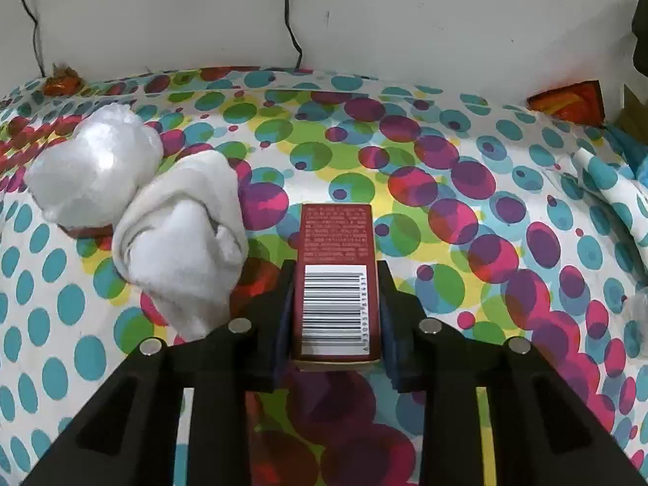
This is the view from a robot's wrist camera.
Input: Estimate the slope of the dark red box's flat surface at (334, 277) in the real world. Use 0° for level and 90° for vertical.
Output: 2 degrees
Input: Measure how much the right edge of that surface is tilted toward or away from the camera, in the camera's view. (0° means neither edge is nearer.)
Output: toward by 1 degree
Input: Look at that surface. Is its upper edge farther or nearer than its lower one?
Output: farther
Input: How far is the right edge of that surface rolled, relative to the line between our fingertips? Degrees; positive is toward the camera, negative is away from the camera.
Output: 1
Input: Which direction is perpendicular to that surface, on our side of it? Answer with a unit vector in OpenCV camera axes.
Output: [-0.05, -0.48, -0.88]
